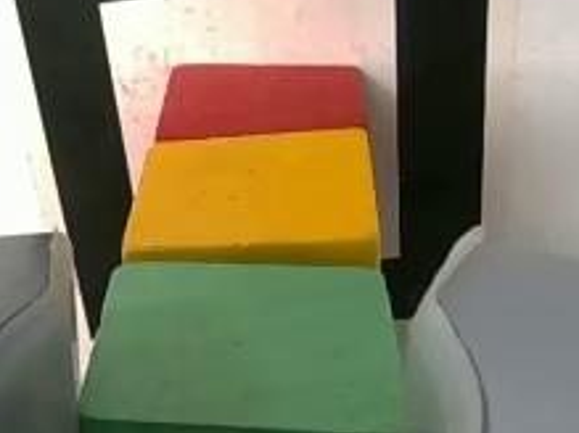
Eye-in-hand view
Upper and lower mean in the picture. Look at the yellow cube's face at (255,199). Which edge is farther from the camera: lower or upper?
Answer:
The upper edge.
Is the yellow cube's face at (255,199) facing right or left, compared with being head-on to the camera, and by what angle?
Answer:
4° left.
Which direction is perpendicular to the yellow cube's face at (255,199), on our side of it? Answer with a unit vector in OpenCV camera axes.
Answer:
(-0.02, -0.88, -0.47)
